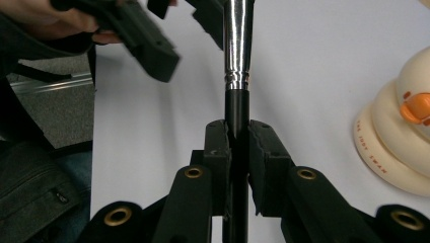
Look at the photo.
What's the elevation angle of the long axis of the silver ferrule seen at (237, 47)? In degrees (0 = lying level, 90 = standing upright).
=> 36 degrees
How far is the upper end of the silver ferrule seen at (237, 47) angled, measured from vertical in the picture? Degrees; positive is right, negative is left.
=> 1
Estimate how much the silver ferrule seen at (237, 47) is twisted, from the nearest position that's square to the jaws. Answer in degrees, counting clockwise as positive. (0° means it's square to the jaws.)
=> 0
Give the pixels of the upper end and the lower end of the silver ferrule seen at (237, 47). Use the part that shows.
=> (238, 0) and (236, 89)
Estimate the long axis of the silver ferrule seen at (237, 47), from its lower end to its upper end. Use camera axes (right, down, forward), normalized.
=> (0.01, -1.00, -0.09)
